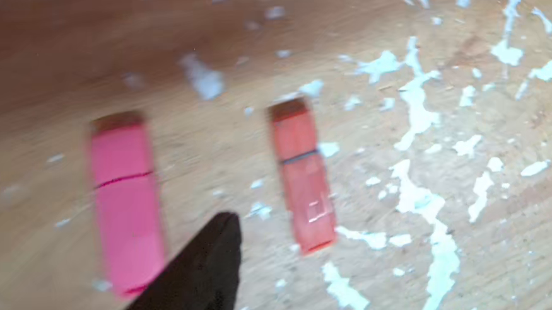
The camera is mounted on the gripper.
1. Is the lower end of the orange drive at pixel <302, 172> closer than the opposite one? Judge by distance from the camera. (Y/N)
N
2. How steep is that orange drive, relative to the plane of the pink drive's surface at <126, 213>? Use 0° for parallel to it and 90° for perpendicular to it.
0°.
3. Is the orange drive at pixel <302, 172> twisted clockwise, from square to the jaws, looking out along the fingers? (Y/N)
N
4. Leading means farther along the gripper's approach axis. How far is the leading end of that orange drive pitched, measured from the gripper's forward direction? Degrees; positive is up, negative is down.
63
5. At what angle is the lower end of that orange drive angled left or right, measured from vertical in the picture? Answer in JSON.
{"direction": "right", "degrees": 13}
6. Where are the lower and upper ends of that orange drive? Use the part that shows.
<320, 250> and <285, 101>
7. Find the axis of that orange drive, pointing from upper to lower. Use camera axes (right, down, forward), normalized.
(0.28, 0.93, 0.25)
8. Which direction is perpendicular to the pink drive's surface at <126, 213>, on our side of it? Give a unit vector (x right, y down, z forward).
(0.01, 0.27, -0.96)
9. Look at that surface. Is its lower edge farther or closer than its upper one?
Farther.
